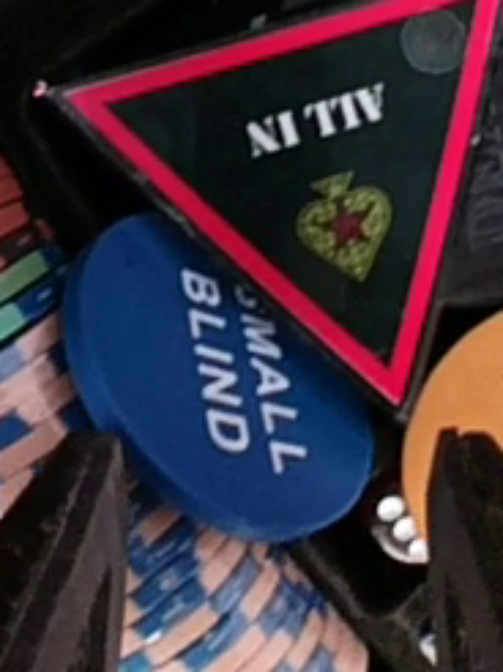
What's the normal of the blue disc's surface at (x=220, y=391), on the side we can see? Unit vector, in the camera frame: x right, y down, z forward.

x=0.52, y=-0.31, z=-0.80

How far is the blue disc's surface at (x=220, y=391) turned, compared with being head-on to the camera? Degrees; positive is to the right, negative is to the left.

31

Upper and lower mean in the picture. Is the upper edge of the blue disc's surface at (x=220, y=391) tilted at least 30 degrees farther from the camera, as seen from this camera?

No.

